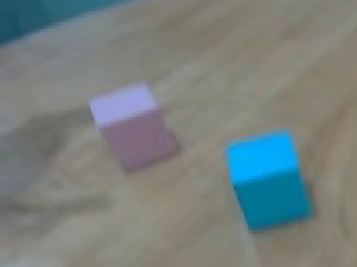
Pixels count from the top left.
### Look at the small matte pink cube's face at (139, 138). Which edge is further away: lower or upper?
Lower.

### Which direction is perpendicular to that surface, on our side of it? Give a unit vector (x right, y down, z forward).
(0.23, 0.47, -0.85)

